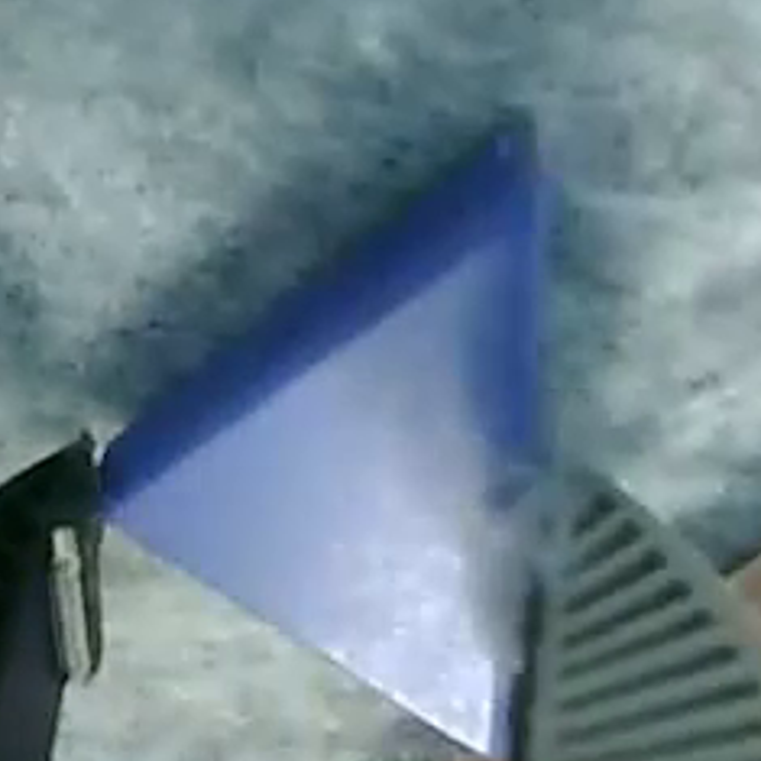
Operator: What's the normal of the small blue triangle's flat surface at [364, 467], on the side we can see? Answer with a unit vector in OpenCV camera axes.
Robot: [-0.11, 0.65, -0.75]
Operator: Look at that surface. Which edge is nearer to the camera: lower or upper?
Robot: The upper edge.
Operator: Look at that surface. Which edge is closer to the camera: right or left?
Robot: The right edge.
